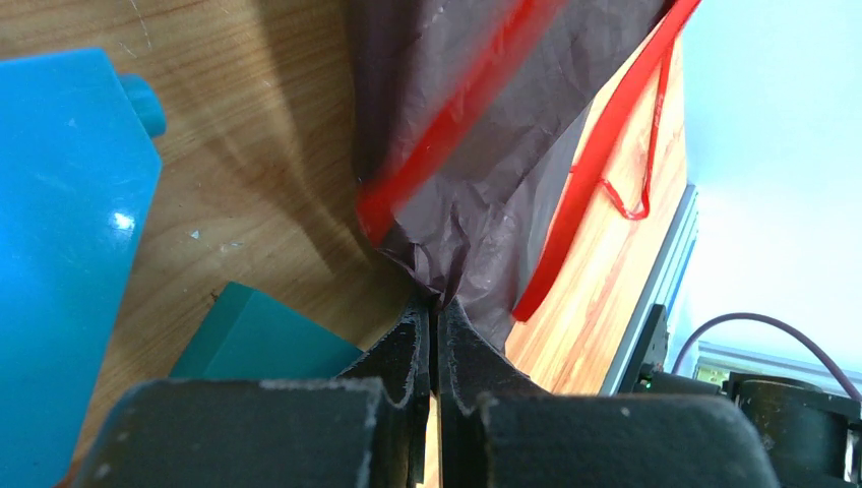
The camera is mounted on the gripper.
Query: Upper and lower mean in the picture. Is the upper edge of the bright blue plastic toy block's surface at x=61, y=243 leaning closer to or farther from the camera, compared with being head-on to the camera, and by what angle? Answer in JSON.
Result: {"direction": "closer", "degrees": 5}
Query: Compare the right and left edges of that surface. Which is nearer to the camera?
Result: Left.
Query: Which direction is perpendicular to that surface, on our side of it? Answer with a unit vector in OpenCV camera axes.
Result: (0.79, 0.09, -0.60)
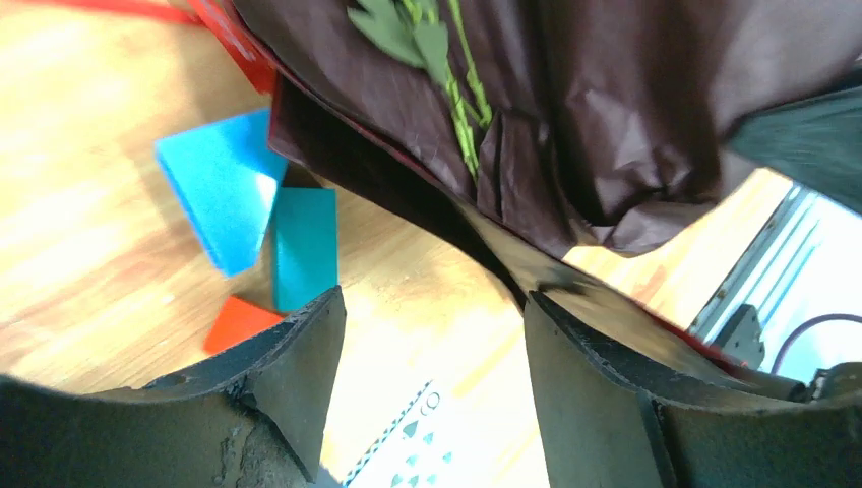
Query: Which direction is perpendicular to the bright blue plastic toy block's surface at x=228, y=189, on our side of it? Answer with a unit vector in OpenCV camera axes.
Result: (0.52, 0.05, -0.85)
